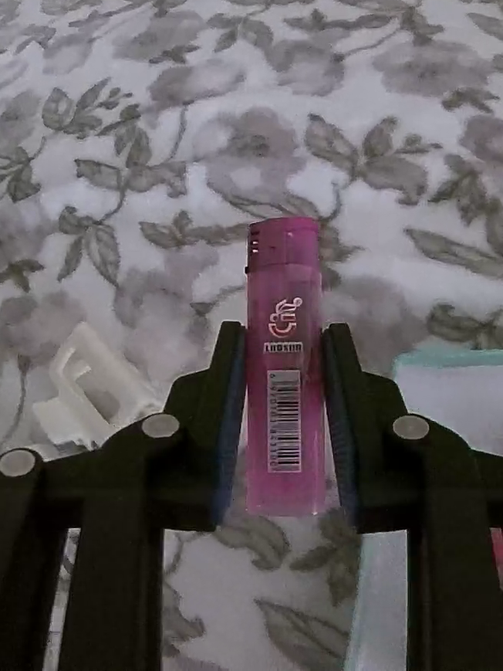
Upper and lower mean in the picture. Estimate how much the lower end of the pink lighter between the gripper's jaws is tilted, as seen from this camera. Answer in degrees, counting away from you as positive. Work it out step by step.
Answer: Ends: lower 287,515; upper 280,217
Axis, upper to lower (right, down, forward): (0.00, 0.98, -0.21)
Result: -9
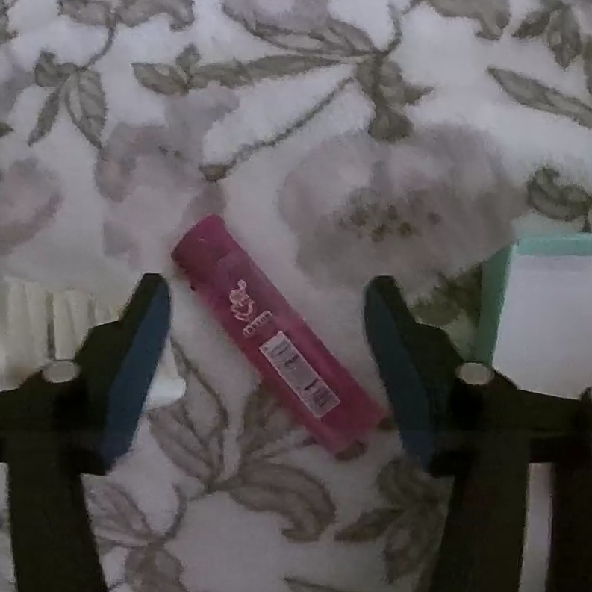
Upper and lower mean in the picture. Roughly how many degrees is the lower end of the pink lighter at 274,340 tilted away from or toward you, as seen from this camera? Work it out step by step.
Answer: Ends: lower 365,446; upper 188,229
Axis, upper to lower (right, down, forward): (0.63, 0.76, -0.16)
Result: toward by 7 degrees
